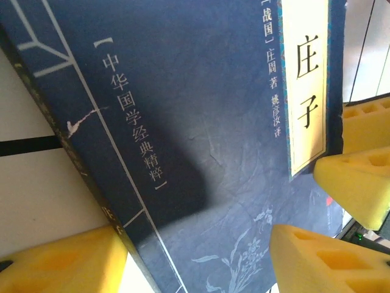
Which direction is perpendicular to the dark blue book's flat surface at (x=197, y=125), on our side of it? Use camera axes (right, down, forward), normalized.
[0.58, 0.29, -0.76]
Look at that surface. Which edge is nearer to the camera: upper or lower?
Upper
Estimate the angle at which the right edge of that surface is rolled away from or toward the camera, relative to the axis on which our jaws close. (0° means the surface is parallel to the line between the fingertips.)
Away by 36 deg
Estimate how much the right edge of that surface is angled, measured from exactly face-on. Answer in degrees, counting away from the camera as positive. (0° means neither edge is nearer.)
37
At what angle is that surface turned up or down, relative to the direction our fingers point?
Up by 5 deg
